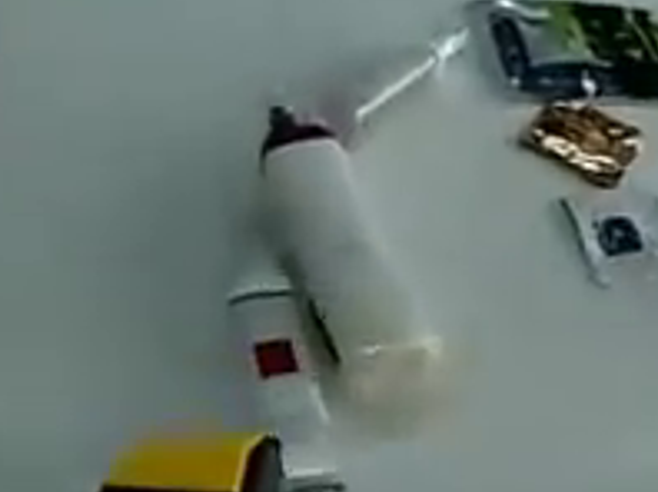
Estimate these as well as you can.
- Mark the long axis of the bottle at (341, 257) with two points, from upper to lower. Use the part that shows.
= (275, 107) and (416, 402)
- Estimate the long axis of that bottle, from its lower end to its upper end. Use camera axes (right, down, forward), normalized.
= (-0.35, -0.76, 0.55)
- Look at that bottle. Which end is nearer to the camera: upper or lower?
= the lower end
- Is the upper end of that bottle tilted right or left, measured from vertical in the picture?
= left
